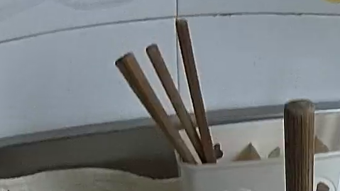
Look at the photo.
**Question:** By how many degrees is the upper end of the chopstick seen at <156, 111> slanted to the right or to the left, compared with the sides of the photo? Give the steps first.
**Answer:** Ends: upper <122, 56>; lower <191, 165>
Result: 33° to the left.

